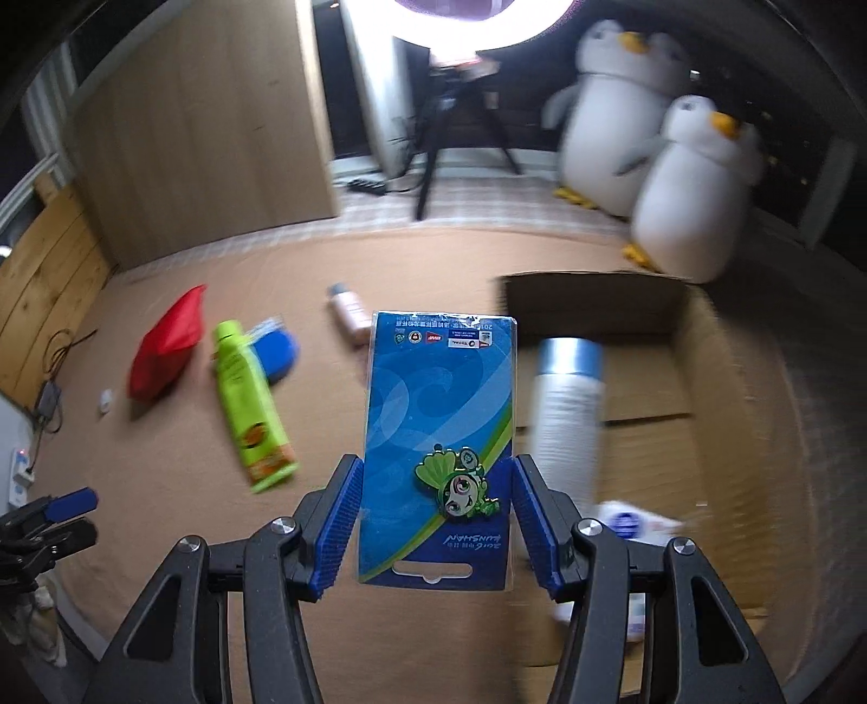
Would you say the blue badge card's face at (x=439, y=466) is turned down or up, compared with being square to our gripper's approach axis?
up
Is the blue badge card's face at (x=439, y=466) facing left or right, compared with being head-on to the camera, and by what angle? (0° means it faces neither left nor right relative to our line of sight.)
1° left
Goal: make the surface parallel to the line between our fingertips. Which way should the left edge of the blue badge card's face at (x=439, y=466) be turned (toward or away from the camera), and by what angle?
turn it 2° toward the camera
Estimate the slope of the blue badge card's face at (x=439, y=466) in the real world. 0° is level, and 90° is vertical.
16°
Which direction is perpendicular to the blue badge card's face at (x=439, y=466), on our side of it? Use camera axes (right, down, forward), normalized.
[-0.04, -0.31, -0.95]
